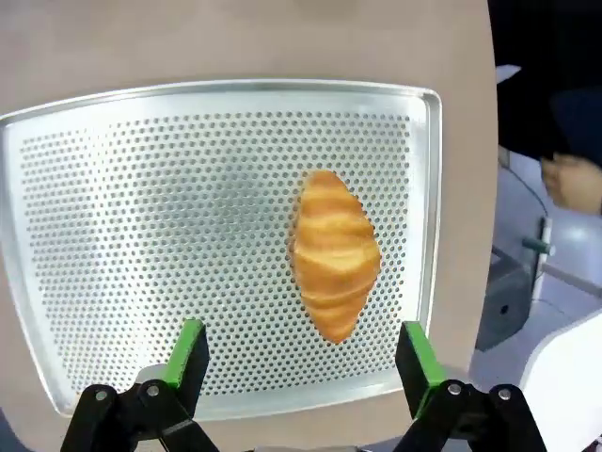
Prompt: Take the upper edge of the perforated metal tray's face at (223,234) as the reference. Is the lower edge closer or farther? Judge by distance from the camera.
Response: farther

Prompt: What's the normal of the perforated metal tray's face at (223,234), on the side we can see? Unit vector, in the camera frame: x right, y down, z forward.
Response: x=0.20, y=0.19, z=-0.96

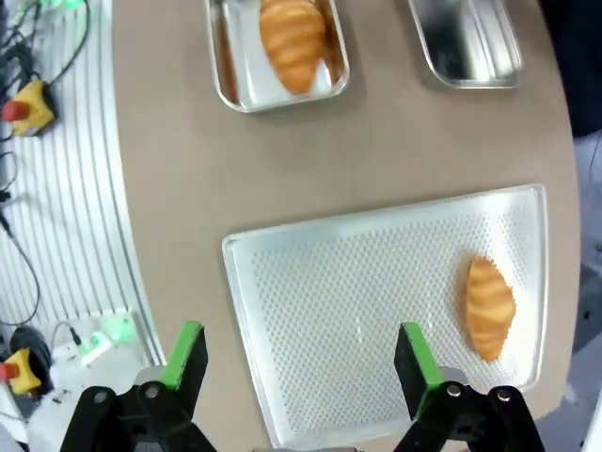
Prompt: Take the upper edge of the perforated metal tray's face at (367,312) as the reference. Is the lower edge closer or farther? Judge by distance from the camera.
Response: farther

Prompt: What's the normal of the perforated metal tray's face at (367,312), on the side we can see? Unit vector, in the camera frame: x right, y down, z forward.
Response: x=0.01, y=0.11, z=-0.99

